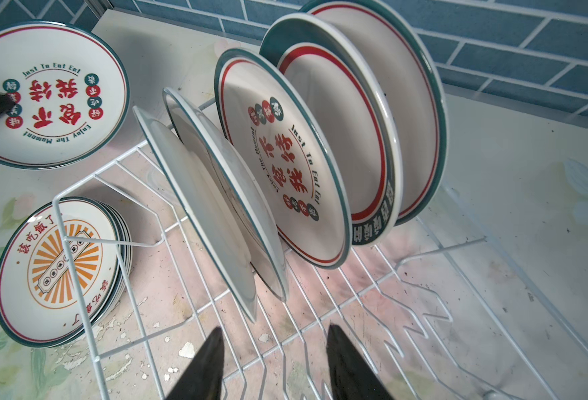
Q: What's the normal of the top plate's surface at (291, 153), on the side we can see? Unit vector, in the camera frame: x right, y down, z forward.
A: (-0.78, 0.47, -0.41)
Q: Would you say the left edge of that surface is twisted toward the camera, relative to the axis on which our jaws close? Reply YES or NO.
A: NO
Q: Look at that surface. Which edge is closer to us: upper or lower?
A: Upper.
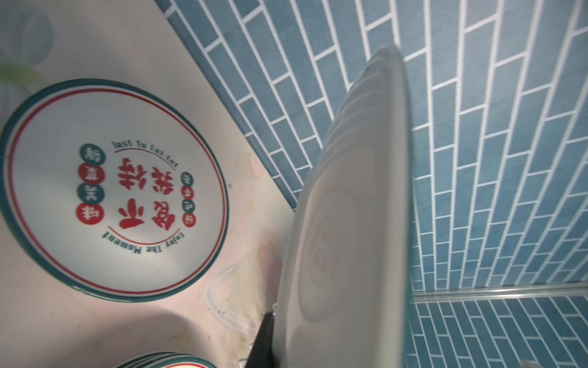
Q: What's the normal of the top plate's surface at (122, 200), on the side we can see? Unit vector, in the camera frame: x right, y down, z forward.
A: (0.90, -0.25, -0.36)
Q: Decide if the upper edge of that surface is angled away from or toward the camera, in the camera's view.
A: Away.
